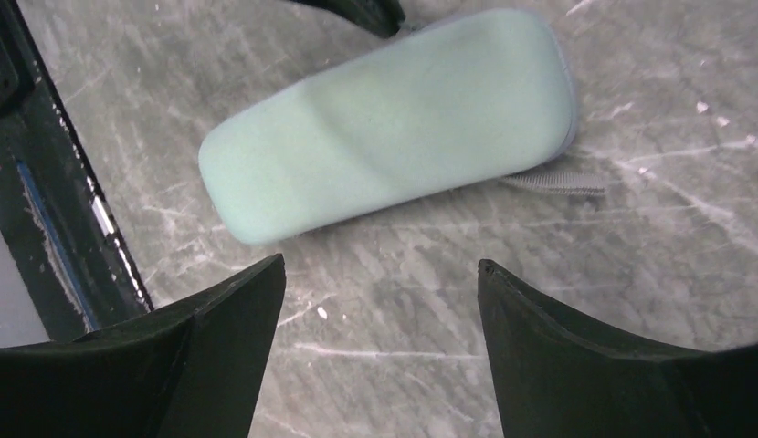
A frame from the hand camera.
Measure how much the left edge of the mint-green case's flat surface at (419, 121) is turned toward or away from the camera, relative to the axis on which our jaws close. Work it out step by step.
Normal (right, down, forward): x=-0.22, y=0.37, z=-0.90
Line between the fingertips: x=1.00, y=0.00, z=-0.05
Result: 10° away from the camera
